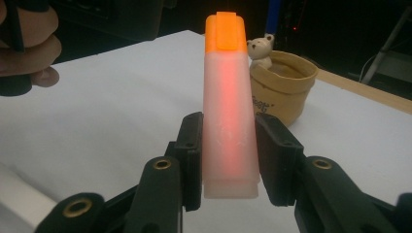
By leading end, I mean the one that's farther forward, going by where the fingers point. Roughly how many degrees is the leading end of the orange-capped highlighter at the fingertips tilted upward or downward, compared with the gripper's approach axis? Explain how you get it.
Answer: Ends: upper [226, 11]; lower [230, 197]
Axis, lower to upper (right, down, forward): x=0.02, y=-0.93, z=0.36
Fingers: x=0.00, y=-0.31, z=0.95
Result: 51° upward
